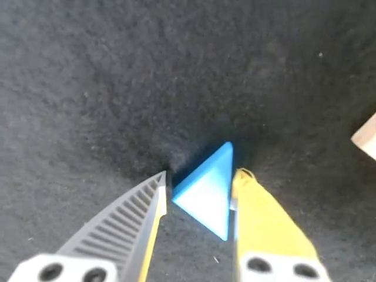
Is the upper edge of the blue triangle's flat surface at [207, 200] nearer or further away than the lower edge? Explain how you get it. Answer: Normal (right, down, forward): [0.05, 0.43, -0.90]
Result: Nearer.
